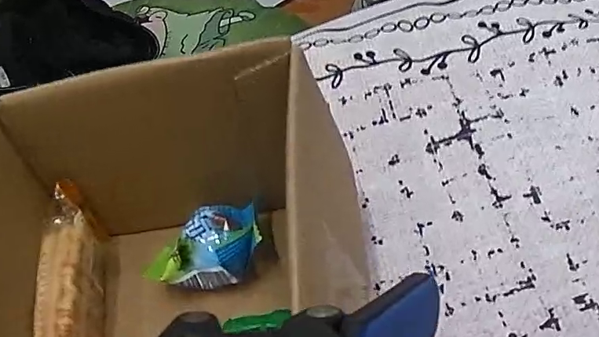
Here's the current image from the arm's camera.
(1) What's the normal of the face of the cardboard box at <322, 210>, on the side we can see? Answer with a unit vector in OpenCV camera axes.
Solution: (0.92, -0.24, -0.30)
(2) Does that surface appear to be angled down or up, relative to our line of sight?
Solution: up
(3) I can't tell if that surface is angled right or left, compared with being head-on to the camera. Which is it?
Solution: right
